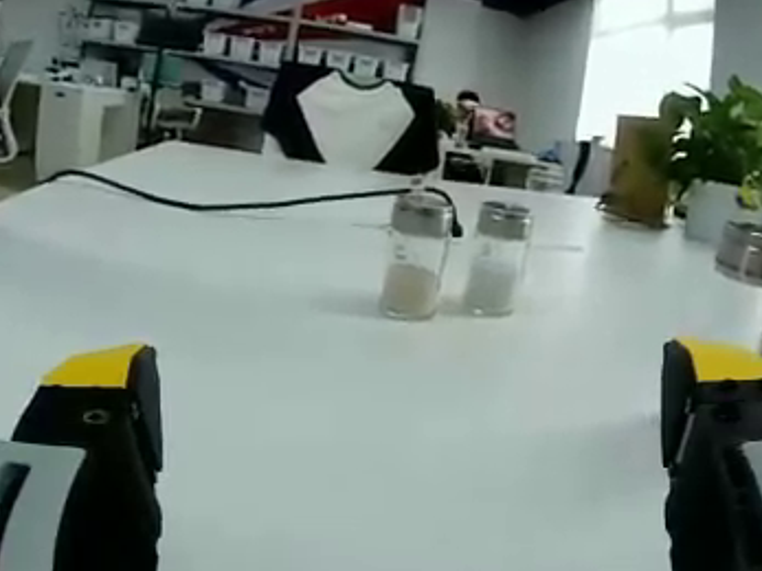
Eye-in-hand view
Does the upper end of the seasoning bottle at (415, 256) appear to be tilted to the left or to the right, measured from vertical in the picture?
To the right.
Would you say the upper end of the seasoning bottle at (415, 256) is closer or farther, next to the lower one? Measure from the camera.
Closer.
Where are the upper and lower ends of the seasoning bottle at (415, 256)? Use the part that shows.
(425, 192) and (405, 319)
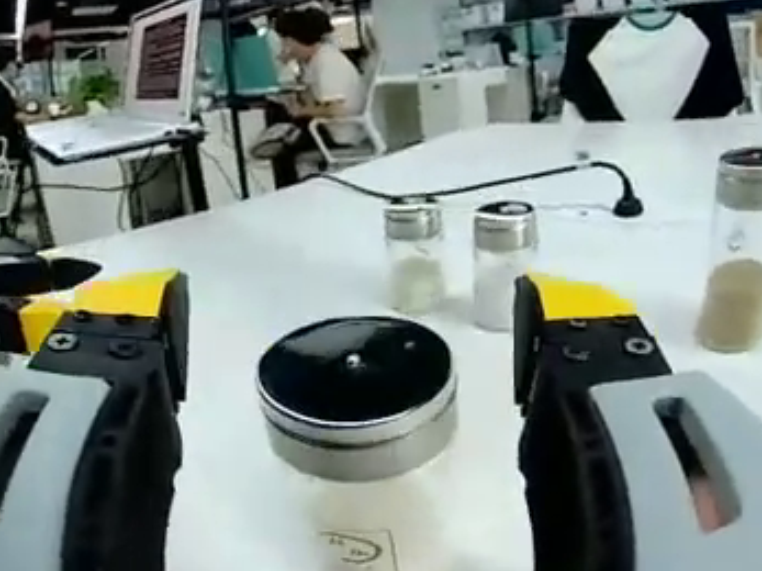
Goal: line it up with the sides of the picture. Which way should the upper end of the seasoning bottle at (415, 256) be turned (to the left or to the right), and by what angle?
Turn it to the right by 3°.
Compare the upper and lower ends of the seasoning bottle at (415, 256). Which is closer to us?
The upper end.
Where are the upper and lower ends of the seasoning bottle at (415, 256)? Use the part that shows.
(411, 198) and (418, 313)
